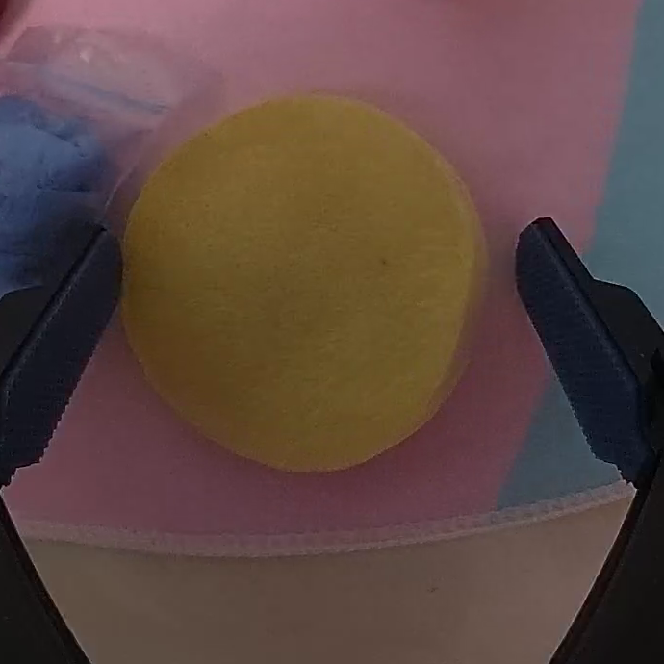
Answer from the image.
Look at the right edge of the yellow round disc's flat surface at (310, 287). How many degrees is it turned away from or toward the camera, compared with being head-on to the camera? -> toward the camera by 5°
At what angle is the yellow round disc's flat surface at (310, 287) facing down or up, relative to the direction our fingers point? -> up by 34°
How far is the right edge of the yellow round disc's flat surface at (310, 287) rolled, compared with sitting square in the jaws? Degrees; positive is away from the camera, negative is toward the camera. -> -5
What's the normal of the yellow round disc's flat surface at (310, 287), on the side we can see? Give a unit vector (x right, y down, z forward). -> x=-0.06, y=0.09, z=-0.99
